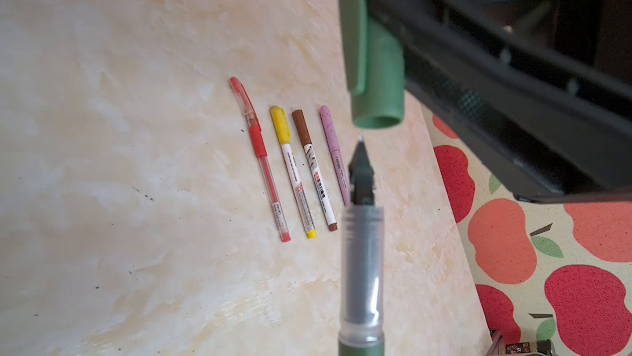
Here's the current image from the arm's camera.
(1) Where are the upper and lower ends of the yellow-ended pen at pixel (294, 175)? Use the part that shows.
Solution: (274, 105) and (311, 238)
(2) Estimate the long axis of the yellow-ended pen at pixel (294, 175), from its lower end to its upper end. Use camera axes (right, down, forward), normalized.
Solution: [-0.27, -0.92, 0.29]
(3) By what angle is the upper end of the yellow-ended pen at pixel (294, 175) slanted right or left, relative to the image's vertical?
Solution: 16° left.
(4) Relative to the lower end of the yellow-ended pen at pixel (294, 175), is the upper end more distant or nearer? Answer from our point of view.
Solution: More distant.
